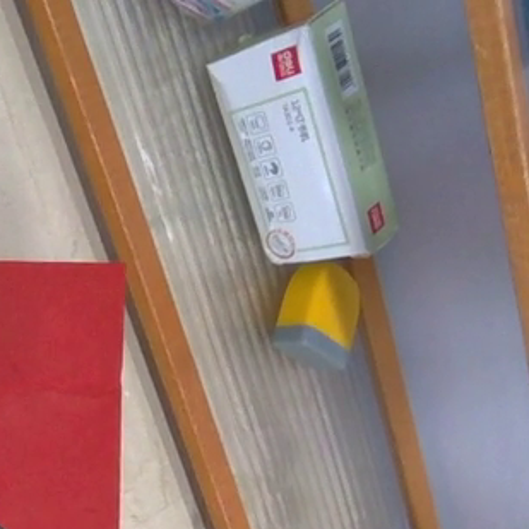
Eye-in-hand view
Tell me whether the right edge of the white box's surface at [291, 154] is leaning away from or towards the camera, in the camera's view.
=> Towards.
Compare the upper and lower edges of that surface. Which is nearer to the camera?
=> Upper.
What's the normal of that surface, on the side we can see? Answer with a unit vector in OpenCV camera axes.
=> (-0.51, 0.44, -0.74)
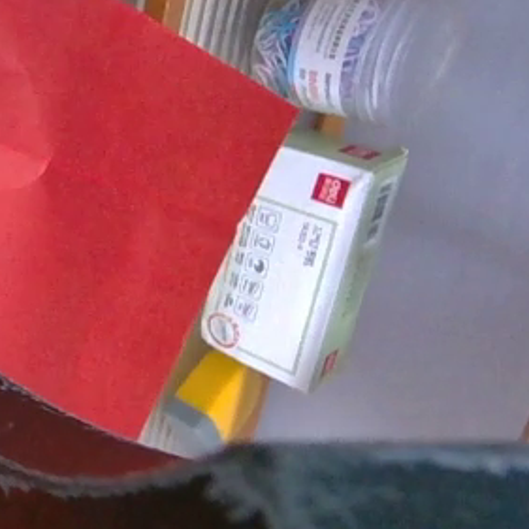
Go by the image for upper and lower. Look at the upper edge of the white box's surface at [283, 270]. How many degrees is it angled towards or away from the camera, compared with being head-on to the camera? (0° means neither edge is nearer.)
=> Towards by 18 deg.
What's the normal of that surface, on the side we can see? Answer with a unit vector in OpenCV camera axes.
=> (-0.46, 0.27, -0.85)
